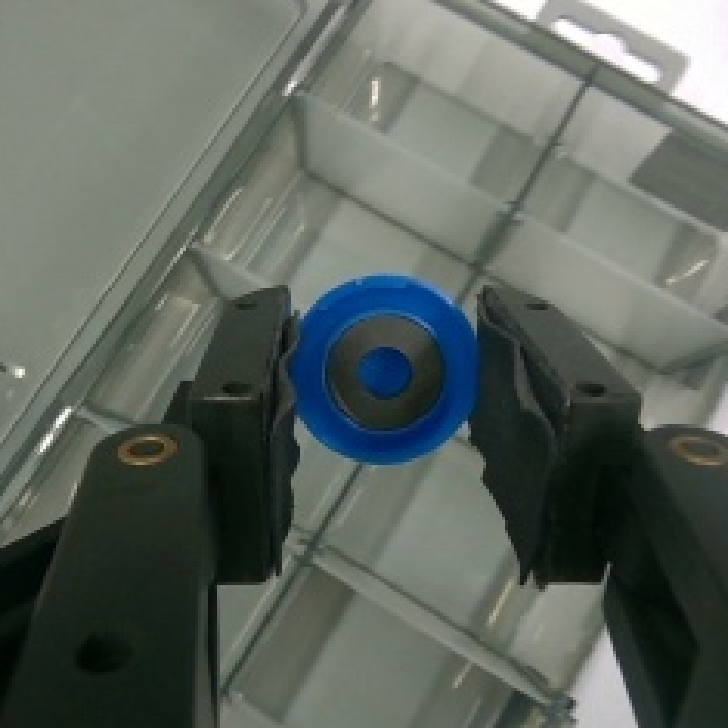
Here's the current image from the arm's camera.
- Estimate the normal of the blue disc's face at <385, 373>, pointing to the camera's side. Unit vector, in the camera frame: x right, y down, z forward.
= [0.03, 0.21, -0.98]
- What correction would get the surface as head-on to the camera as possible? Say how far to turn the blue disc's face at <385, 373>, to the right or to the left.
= turn it left by 4 degrees
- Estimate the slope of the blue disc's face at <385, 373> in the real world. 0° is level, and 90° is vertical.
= 23 degrees
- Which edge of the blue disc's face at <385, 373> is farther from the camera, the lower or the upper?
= lower
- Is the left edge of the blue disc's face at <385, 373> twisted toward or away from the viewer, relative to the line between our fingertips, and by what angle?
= 0 degrees
